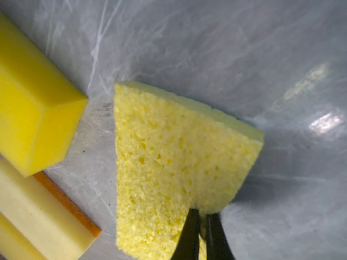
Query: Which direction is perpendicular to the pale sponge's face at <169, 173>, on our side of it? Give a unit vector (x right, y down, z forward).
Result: x=-0.44, y=0.31, z=-0.84
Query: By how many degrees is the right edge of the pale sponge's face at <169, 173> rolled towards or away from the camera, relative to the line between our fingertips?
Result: Towards the camera by 16 deg.
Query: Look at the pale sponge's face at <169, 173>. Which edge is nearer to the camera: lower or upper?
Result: The upper edge.
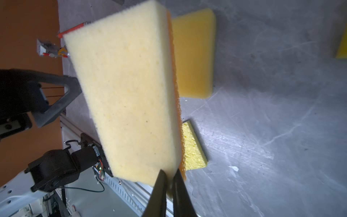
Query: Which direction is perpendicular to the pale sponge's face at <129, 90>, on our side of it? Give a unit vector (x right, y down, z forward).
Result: x=-0.33, y=0.38, z=-0.87
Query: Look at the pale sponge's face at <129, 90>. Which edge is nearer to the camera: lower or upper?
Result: The upper edge.
